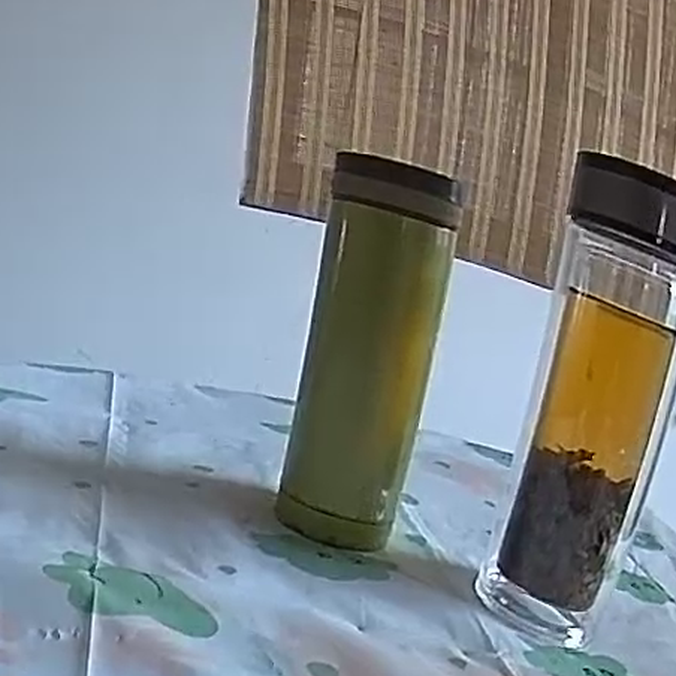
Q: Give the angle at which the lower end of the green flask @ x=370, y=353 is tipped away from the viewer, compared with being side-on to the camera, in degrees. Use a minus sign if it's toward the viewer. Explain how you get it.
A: Ends: lower x=330, y=548; upper x=399, y=160
Axis, upper to lower (right, down, forward): x=-0.20, y=0.97, z=0.11
Result: 7
